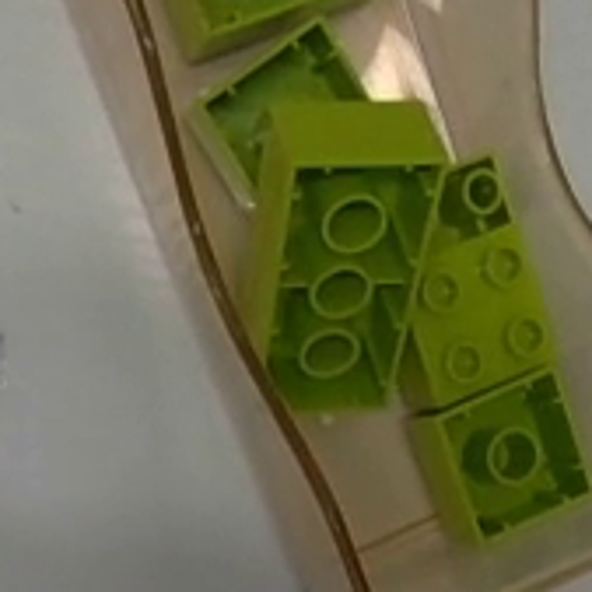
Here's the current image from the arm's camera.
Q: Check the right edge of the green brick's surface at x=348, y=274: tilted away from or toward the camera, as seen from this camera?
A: away from the camera
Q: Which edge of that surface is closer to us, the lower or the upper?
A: the upper edge
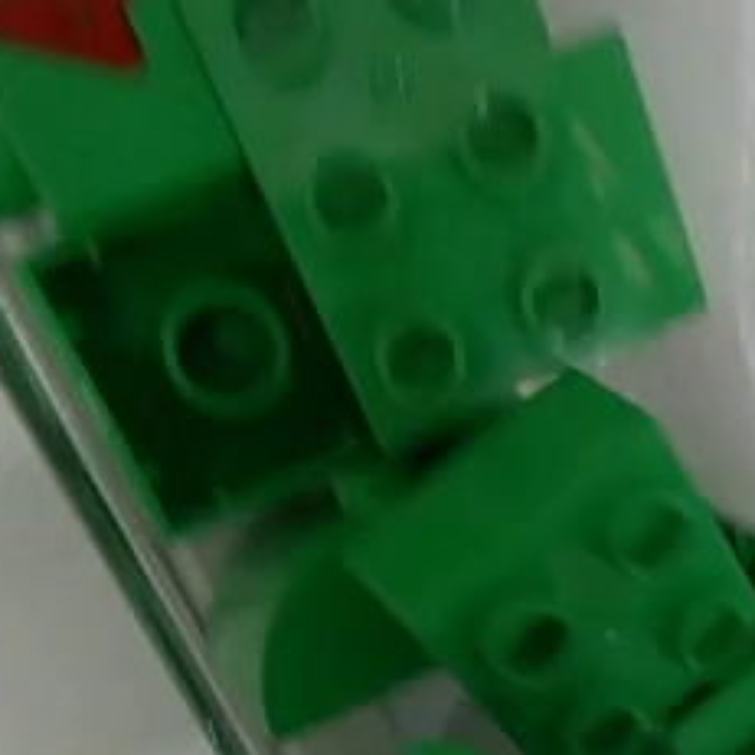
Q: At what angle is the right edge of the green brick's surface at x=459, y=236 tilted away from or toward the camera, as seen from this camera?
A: away from the camera by 6°
